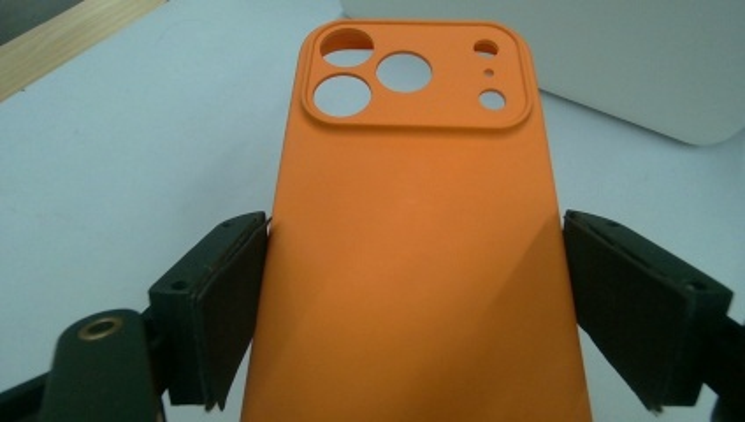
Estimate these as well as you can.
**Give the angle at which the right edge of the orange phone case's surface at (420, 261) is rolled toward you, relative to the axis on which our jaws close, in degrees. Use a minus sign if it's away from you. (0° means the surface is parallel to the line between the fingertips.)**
1

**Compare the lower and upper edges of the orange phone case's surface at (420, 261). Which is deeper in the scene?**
the upper edge

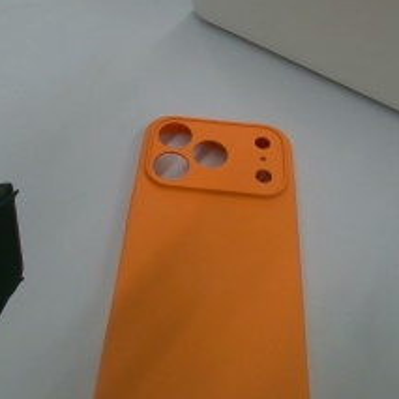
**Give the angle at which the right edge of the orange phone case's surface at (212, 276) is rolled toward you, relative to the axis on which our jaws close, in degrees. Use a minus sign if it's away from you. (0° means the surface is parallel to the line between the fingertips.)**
-1

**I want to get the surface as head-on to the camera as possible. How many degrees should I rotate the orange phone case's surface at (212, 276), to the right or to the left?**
turn it to the left by 7°

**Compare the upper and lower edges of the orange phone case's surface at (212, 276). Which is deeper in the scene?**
the upper edge

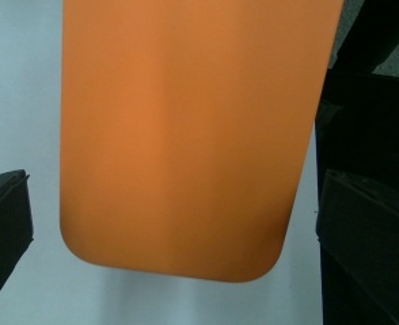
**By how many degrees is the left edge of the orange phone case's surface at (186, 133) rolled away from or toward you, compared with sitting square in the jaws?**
away from me by 6°

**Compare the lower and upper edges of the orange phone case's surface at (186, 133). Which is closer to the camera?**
the upper edge

